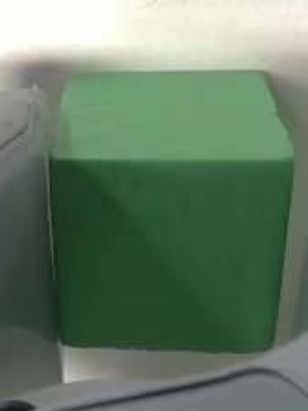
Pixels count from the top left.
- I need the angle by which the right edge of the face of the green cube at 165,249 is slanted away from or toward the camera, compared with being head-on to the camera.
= 5 deg away
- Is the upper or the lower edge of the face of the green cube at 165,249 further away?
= lower
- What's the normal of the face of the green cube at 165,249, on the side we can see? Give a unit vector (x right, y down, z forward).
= (0.07, 0.43, -0.90)
